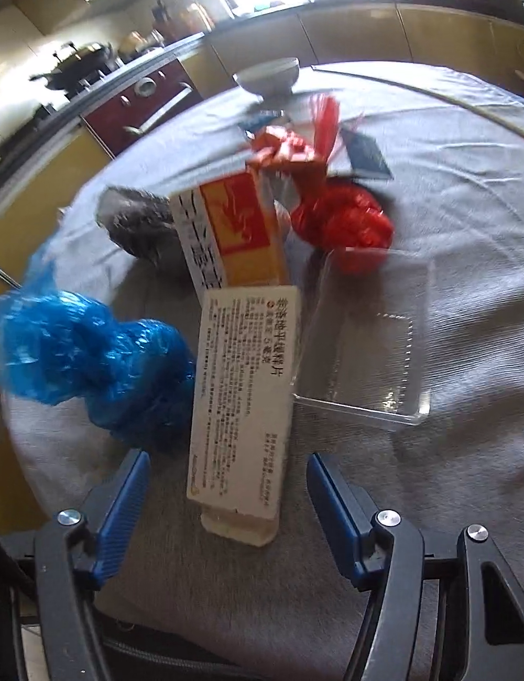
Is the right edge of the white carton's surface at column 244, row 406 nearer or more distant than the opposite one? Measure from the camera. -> Nearer.
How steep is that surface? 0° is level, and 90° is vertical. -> 20°.
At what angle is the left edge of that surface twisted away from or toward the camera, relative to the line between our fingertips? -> Away by 28°.
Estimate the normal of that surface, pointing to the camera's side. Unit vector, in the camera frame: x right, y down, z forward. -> [-0.36, -0.17, -0.92]
